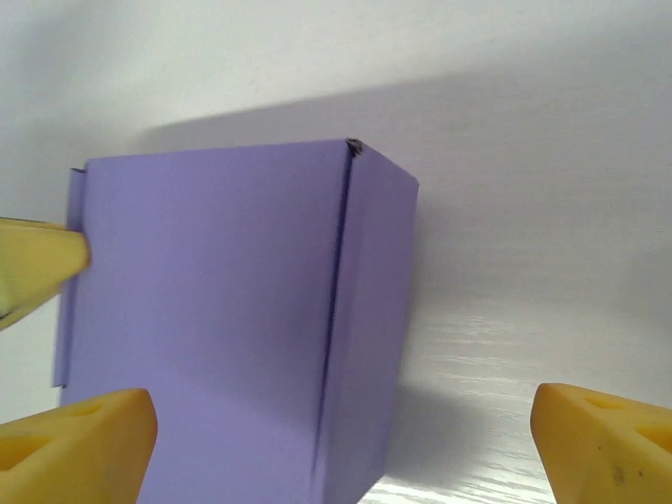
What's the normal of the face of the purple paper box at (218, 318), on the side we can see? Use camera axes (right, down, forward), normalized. x=-0.53, y=-0.02, z=-0.85
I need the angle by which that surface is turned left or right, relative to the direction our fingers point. 35° left
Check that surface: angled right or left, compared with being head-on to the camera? Left
